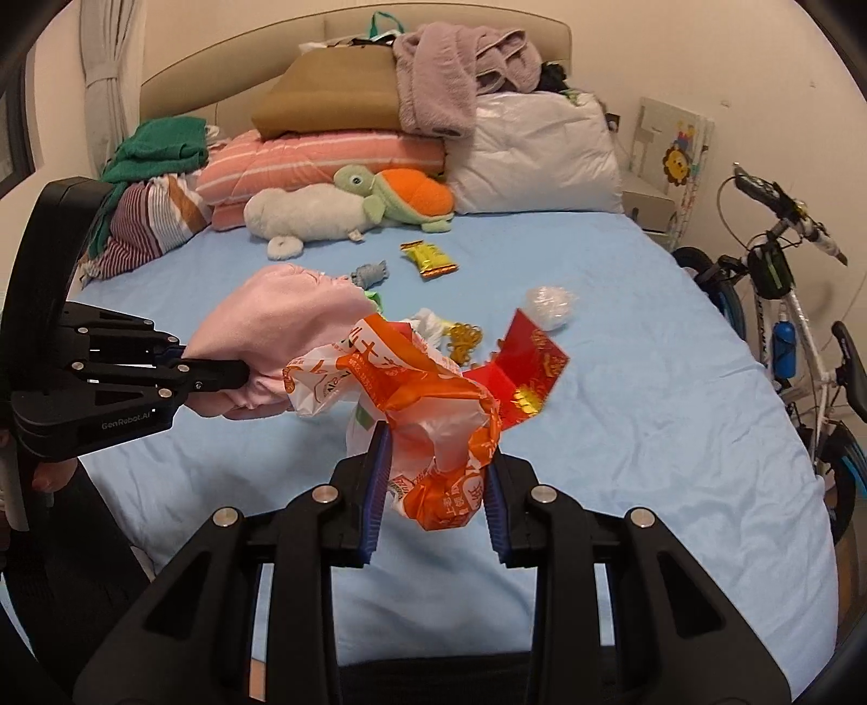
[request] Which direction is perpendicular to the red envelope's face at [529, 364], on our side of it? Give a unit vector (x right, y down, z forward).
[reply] [-0.88, 0.22, -0.41]
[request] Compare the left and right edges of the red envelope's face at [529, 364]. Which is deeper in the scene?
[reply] left
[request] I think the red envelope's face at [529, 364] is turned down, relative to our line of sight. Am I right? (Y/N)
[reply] Y
